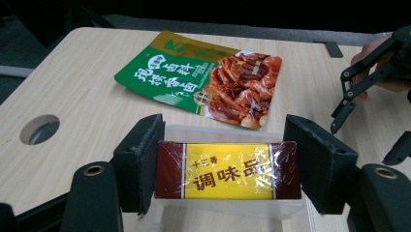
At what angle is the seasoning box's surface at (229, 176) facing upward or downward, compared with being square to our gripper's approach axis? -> upward by 28°
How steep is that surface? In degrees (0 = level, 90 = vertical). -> 26°
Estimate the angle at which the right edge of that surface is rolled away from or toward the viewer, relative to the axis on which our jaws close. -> away from the viewer by 2°
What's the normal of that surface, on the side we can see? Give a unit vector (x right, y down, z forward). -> x=0.03, y=-0.19, z=-0.98
